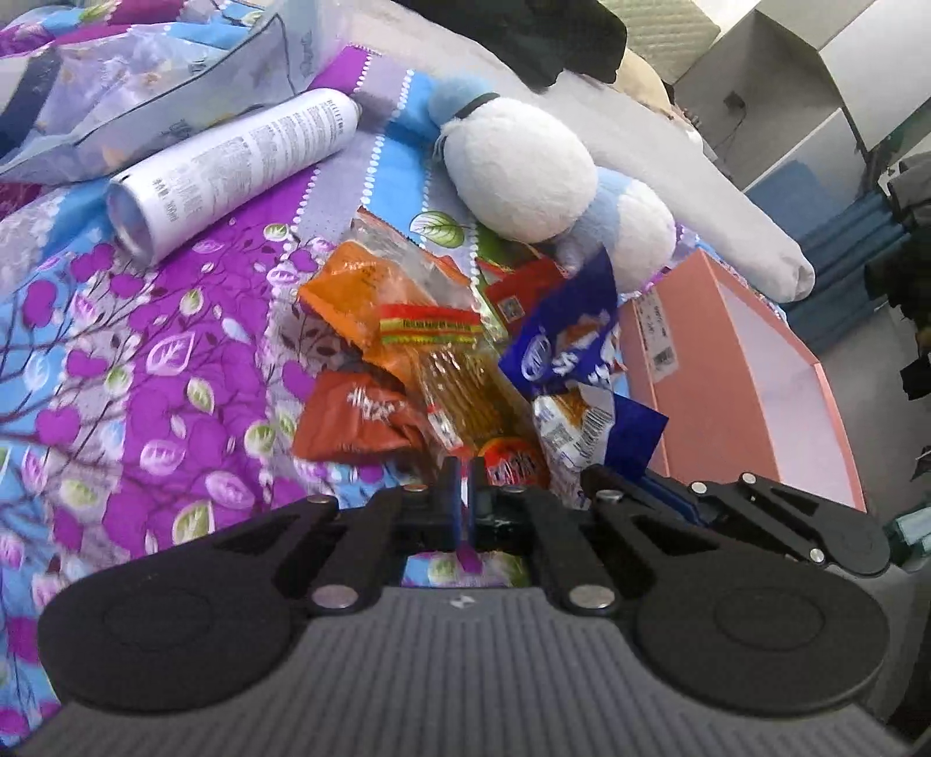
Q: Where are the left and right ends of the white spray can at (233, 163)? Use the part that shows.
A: (116, 235) and (361, 107)
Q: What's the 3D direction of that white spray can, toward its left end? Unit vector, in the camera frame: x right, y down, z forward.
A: [-0.38, 0.67, -0.64]
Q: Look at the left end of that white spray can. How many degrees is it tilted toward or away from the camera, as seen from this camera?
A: toward by 40 degrees
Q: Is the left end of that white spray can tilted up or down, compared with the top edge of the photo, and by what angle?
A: down by 28 degrees
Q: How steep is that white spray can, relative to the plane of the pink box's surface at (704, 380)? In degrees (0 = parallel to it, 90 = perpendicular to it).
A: 24 degrees
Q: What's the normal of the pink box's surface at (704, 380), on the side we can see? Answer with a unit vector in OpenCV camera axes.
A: [-0.86, -0.29, -0.41]
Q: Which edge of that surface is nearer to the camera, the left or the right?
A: right
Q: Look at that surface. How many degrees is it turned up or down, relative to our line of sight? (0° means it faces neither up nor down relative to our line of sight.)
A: up by 19 degrees
